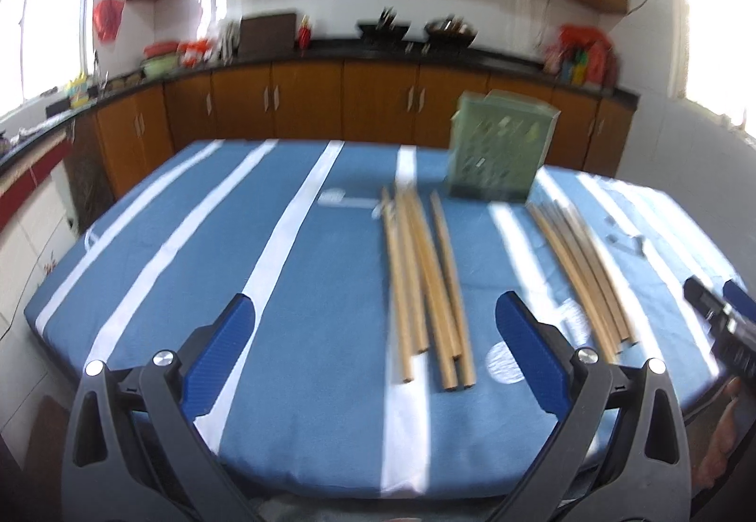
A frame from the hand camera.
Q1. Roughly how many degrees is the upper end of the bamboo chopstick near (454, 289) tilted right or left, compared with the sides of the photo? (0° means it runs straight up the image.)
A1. Left by 11 deg

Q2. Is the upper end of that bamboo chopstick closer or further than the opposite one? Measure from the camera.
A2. Further

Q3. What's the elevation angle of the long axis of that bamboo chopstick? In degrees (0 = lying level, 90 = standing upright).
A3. 1 deg

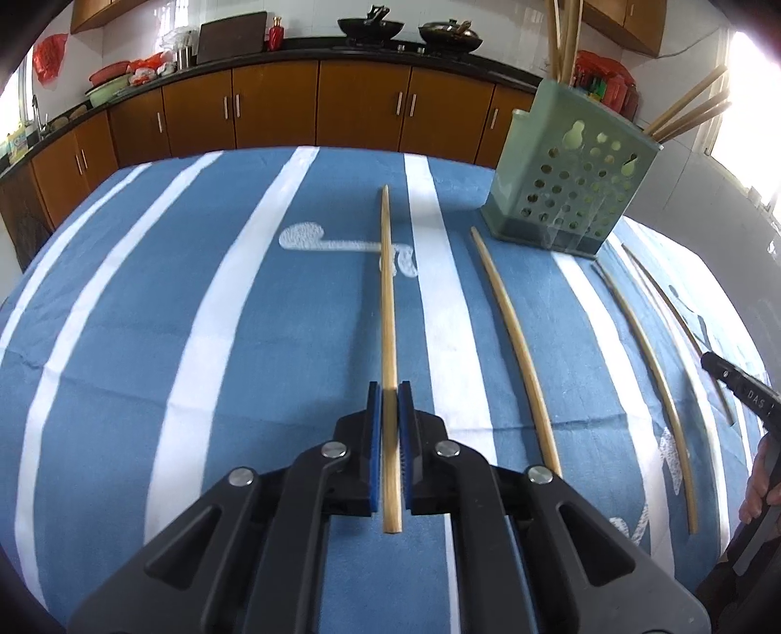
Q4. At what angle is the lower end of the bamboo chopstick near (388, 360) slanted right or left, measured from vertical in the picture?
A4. Right by 1 deg

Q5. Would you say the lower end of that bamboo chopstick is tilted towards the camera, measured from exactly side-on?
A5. Yes

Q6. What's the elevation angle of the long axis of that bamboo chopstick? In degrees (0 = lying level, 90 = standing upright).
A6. 3 deg

